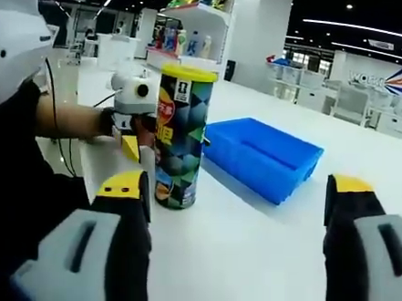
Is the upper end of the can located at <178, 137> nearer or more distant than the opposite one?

nearer

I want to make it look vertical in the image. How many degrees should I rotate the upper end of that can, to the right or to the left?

turn it 7 degrees left

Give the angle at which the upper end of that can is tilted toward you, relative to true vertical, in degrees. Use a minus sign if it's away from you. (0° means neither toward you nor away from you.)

2

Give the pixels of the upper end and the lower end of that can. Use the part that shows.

<190, 67> and <172, 208>

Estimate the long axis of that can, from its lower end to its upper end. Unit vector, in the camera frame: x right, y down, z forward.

[0.16, -0.84, -0.52]

